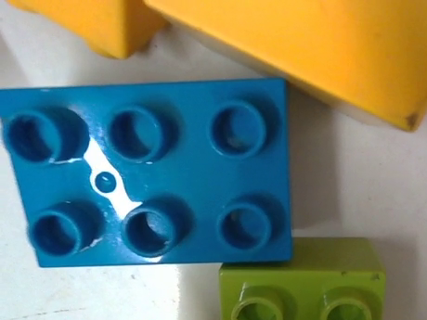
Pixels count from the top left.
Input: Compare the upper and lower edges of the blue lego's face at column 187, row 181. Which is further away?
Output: lower
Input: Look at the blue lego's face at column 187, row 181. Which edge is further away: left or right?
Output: left
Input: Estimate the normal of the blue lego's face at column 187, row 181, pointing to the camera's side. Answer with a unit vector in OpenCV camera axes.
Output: (-0.19, 0.12, -0.97)
